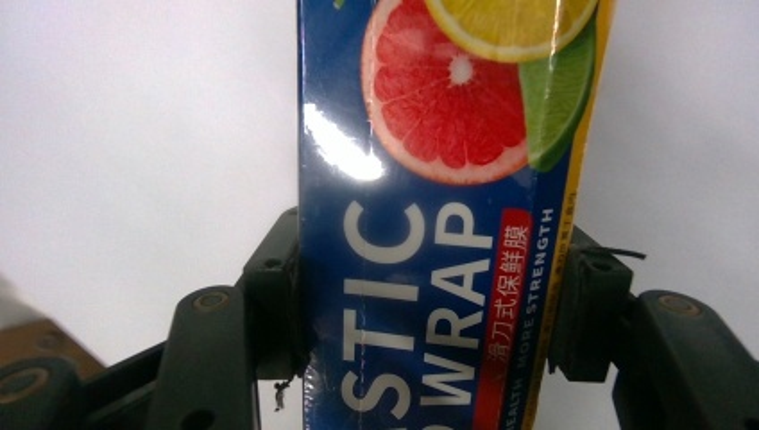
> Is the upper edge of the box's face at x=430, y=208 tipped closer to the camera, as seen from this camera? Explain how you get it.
Normal (right, down, forward): (-0.10, 0.24, -0.97)
Result: yes
